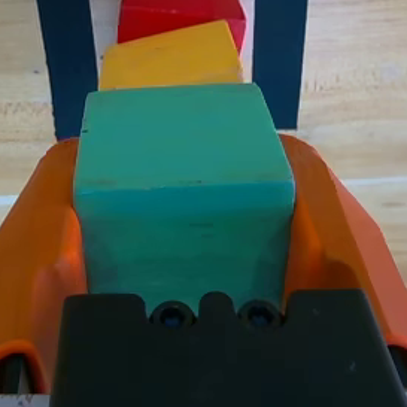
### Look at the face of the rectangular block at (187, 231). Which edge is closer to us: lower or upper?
The upper edge

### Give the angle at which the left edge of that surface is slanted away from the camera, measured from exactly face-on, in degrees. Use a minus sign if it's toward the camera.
-5

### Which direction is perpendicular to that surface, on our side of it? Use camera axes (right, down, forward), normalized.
x=0.09, y=0.62, z=-0.78

